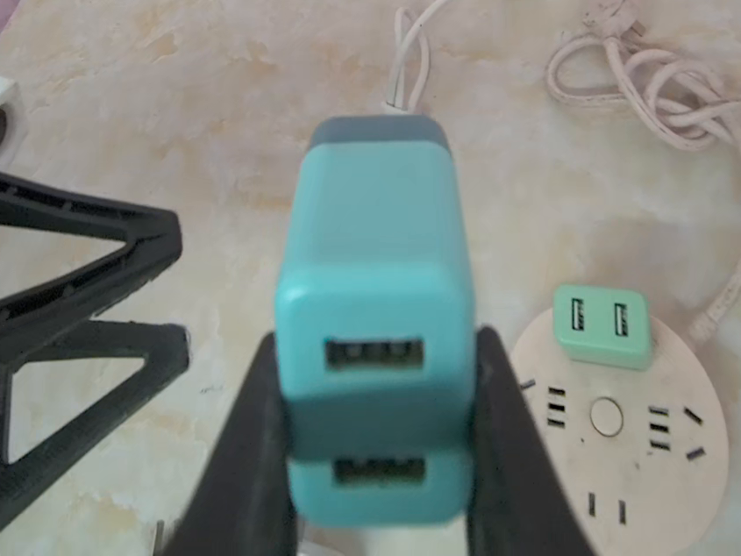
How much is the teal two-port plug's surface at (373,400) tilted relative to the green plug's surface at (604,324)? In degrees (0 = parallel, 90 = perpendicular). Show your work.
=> Normal (right, down, forward): [-0.04, 0.61, -0.79]
Other normal: [-0.37, -0.23, -0.90]
Result: 54 degrees
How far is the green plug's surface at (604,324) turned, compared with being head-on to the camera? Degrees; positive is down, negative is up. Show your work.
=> Normal (right, down, forward): [-0.37, -0.23, -0.90]
Result: -10
